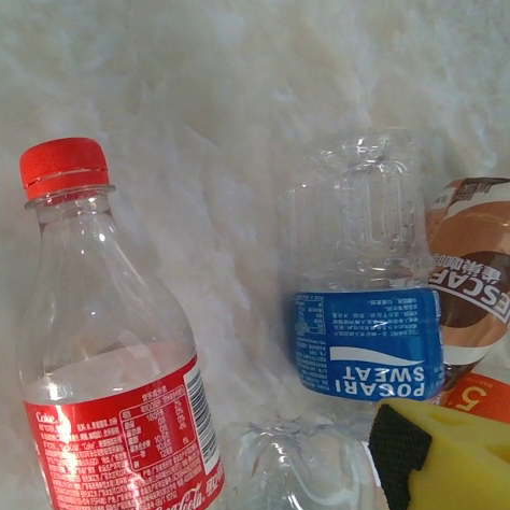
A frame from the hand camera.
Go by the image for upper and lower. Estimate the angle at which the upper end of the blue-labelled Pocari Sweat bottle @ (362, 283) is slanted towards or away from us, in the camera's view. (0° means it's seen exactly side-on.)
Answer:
Away by 6°
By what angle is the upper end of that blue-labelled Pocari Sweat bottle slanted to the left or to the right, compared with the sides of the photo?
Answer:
Left by 4°
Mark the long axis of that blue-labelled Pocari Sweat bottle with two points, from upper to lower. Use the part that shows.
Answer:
(350, 133) and (374, 440)
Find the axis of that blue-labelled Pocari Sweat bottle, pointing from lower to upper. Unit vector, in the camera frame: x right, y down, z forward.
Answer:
[-0.04, -0.98, 0.17]
